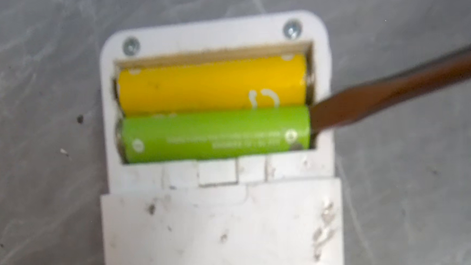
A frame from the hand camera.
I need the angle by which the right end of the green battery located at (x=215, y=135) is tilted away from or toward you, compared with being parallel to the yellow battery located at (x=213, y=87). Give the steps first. Ends: right (x=309, y=127); left (x=119, y=144)
Axis, left to right (right, down, forward): (1.00, -0.08, -0.05)
Other ends: right (x=307, y=77); left (x=118, y=96)
Other axis, left to right: (0.99, -0.08, -0.06)
Result: 0°
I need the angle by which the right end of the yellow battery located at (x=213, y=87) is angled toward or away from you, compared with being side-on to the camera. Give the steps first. Ends: right (x=307, y=77); left (x=118, y=96)
Axis, left to right (right, down, forward): (0.99, -0.08, -0.06)
Result: 7° toward
